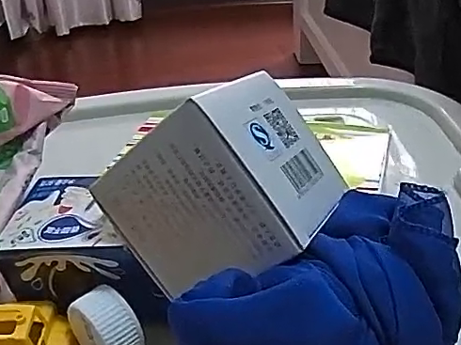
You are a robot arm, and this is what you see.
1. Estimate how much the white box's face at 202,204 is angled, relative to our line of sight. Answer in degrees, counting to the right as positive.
-29
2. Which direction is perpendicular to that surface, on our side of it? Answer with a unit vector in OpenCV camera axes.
(-0.44, 0.19, -0.88)
